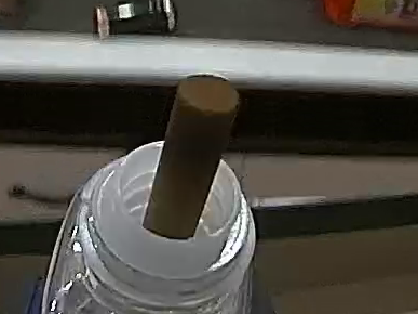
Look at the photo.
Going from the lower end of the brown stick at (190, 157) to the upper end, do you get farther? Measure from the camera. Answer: No.
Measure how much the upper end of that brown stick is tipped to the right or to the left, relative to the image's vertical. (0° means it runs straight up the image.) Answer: 17° to the right.
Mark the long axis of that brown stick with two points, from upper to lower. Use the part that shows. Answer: (215, 76) and (165, 237)
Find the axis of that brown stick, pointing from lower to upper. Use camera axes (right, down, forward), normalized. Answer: [0.27, -0.82, -0.50]
